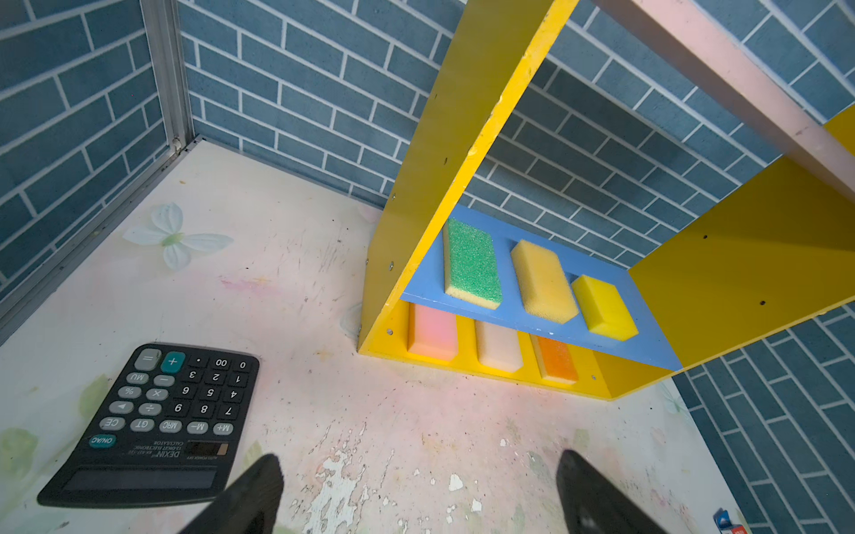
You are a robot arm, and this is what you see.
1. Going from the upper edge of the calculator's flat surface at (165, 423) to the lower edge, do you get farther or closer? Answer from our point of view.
Closer
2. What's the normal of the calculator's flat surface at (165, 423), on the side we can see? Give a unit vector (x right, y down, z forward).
x=0.41, y=-0.72, z=-0.56
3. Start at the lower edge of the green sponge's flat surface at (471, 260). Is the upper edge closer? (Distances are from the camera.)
No
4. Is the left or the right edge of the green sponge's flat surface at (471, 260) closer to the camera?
Left
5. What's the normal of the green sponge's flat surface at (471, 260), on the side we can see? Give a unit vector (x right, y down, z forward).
x=0.41, y=-0.63, z=-0.67
